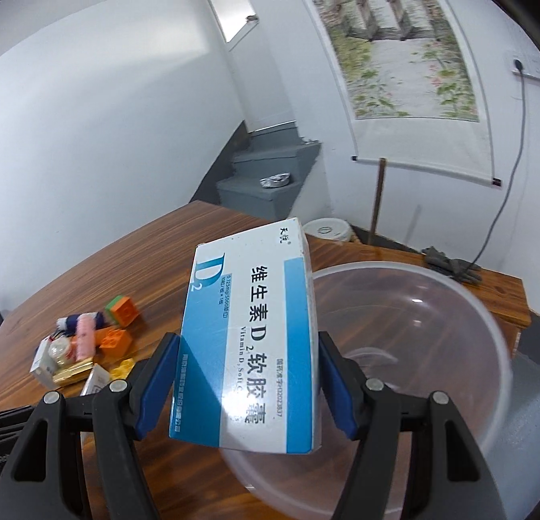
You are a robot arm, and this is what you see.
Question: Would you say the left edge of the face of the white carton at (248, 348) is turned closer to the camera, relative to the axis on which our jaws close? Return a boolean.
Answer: False

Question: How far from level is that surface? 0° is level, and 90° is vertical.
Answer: 21°

